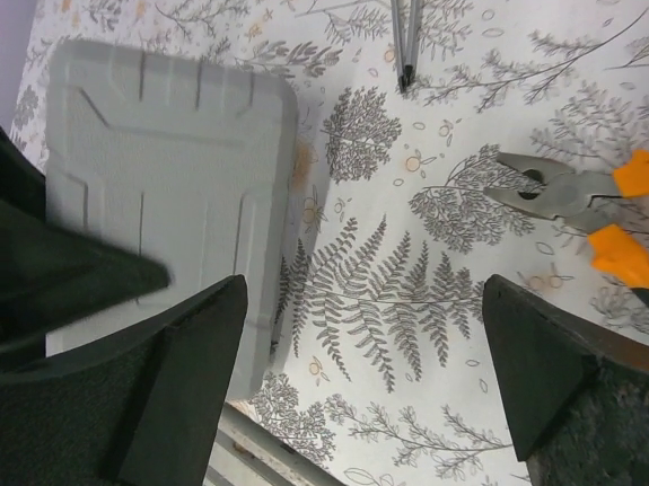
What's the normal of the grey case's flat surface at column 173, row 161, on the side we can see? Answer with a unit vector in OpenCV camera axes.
(0.23, 0.28, -0.93)

